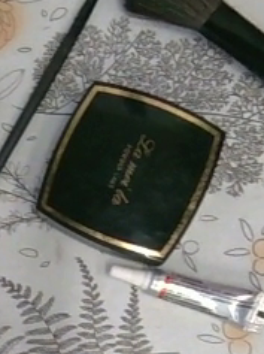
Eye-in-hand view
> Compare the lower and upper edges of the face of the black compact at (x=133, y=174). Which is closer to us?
lower
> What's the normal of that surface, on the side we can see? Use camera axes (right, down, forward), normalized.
[0.11, -0.23, -0.97]
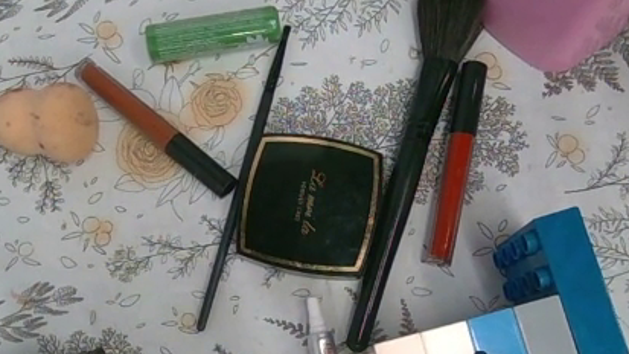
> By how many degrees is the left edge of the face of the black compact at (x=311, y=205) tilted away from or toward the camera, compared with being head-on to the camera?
away by 2 degrees
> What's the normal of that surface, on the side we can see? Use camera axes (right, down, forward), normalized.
[-0.03, -0.28, -0.96]
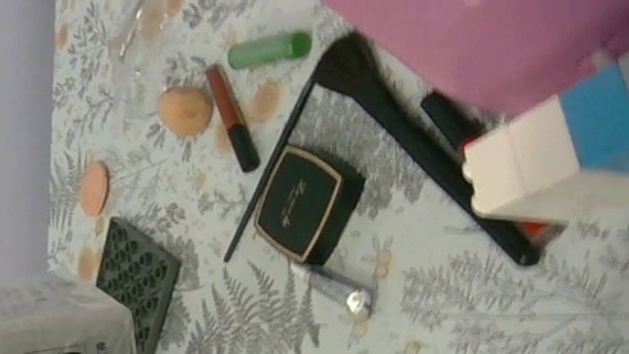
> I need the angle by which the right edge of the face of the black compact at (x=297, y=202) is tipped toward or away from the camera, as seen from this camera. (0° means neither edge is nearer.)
toward by 48 degrees
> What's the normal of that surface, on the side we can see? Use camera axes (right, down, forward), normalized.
[-0.72, -0.12, -0.68]
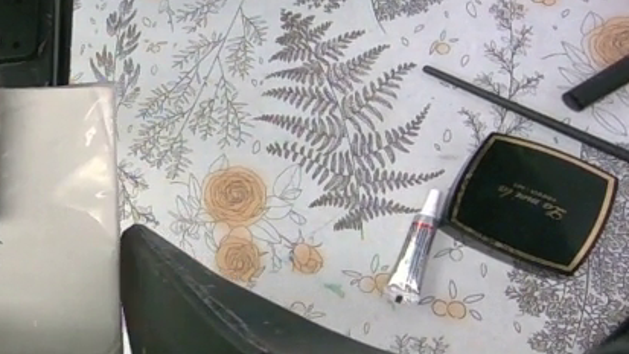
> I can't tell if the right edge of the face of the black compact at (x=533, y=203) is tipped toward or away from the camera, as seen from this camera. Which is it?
away
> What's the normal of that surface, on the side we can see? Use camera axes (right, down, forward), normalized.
[0.10, -0.30, -0.95]
